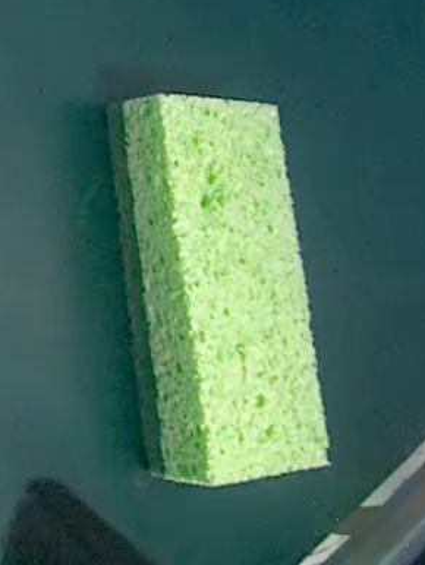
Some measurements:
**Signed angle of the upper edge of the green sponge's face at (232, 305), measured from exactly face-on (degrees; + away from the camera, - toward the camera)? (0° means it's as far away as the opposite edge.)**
-1

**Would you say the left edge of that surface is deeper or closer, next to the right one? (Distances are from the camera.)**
closer

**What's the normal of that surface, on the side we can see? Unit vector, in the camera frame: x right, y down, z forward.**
(0.87, 0.00, -0.50)

